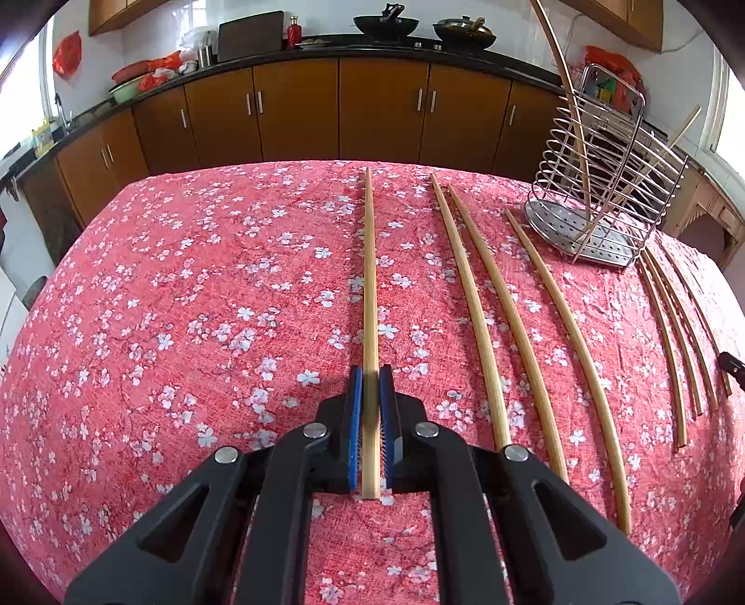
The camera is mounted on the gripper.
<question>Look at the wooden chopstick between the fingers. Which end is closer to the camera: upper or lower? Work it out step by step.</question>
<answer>Ends: upper (369, 168); lower (372, 498)
Axis, lower to upper (right, down, forward): (-0.01, -0.77, 0.64)
Result: Lower</answer>
